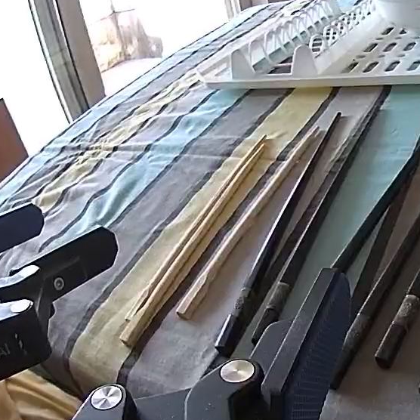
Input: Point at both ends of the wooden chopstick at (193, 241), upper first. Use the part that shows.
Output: (270, 142) and (124, 343)
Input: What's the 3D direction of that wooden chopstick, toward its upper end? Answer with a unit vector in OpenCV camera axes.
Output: (0.50, -0.61, 0.62)
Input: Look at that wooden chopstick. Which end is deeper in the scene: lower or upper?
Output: Upper.
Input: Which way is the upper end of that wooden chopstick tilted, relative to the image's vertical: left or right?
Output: Right.
